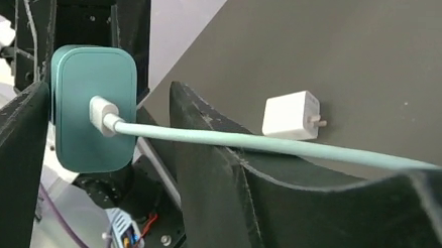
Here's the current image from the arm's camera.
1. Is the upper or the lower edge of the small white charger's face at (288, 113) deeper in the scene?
the upper edge
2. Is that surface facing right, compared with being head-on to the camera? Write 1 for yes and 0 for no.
0
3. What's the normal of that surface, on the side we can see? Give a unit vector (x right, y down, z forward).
[-0.62, -0.47, -0.63]
